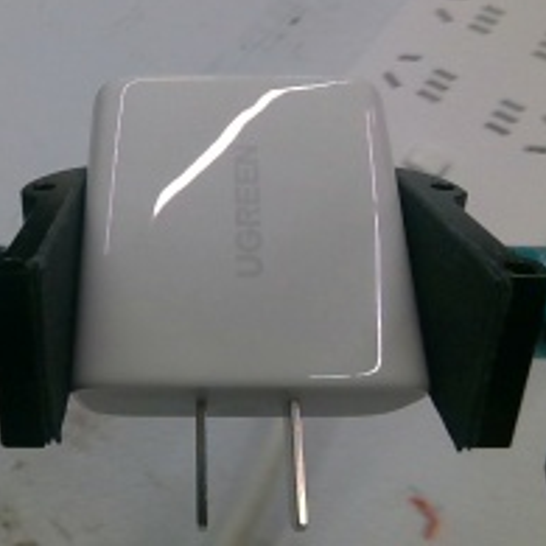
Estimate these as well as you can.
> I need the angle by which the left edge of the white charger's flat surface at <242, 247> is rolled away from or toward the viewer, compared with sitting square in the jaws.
Away by 2°.
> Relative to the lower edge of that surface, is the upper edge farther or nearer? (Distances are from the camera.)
Farther.
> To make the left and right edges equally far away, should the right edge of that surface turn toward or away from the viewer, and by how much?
Turn it toward the viewer by 3°.
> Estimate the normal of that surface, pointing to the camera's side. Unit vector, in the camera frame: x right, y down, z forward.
[0.10, -0.33, -0.94]
